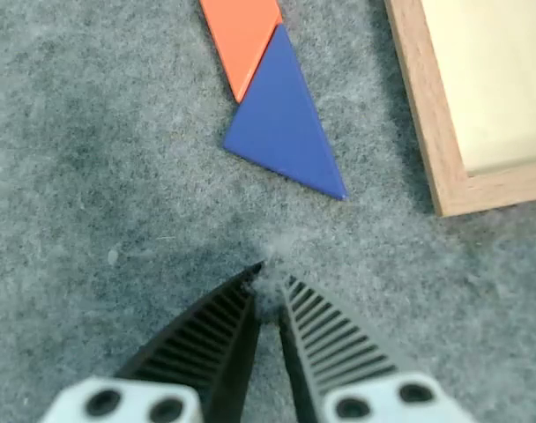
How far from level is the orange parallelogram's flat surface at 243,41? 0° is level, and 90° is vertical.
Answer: 3 degrees
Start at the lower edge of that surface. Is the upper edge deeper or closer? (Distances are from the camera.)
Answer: deeper
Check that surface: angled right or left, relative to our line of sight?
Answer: left
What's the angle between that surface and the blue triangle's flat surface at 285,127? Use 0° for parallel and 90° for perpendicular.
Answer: 1 degree
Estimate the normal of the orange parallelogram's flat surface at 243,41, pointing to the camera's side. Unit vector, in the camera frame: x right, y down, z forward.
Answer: [-0.29, -0.10, -0.95]
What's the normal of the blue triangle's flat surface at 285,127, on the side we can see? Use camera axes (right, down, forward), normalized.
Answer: [-0.27, -0.12, -0.96]
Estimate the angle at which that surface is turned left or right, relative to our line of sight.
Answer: 14 degrees left
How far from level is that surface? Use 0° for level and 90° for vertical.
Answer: 2 degrees
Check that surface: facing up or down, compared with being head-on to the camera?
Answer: up
